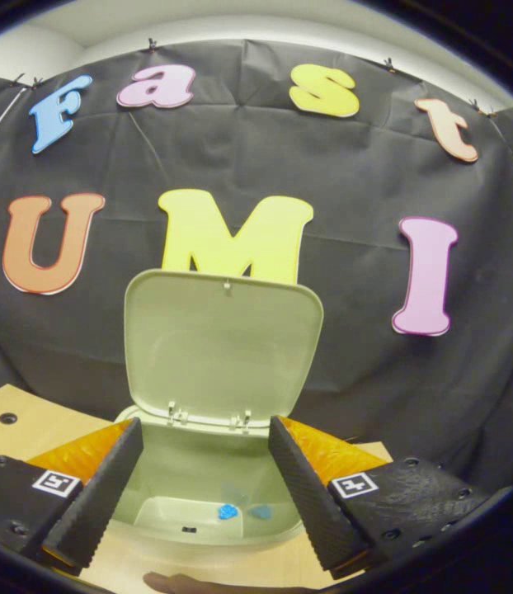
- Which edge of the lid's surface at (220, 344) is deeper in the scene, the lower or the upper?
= Lower
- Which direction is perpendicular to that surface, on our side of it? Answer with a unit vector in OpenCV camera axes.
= (0.10, 0.27, -0.96)
